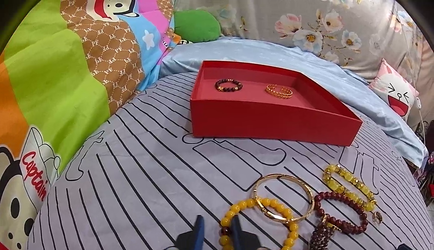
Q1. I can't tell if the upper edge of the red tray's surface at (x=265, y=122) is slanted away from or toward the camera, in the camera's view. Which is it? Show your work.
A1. Normal (right, down, forward): [0.02, 0.57, -0.82]
Result: toward

